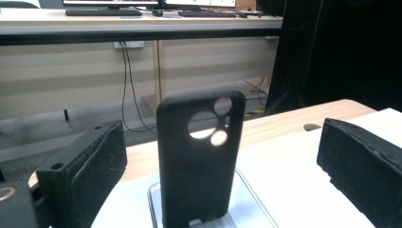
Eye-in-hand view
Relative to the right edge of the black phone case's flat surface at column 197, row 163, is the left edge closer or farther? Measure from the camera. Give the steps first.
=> Normal (right, down, forward): (0.34, 0.48, -0.81)
Result: closer
